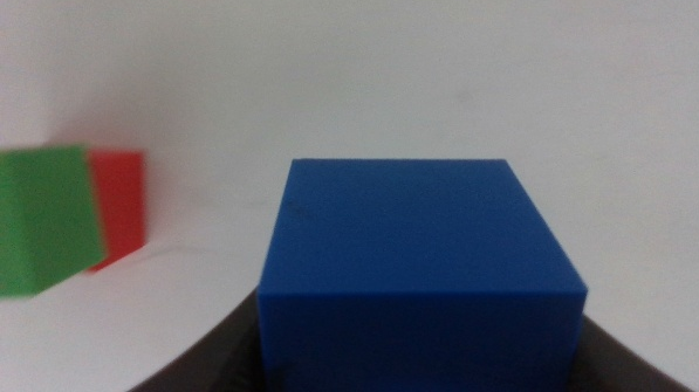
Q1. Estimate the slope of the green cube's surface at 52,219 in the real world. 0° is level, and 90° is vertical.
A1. 89 deg

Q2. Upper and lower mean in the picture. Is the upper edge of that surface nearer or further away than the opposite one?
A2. Further away

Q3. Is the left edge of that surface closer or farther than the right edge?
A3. Closer

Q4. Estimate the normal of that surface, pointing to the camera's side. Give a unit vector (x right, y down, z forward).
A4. [0.98, -0.17, -0.03]

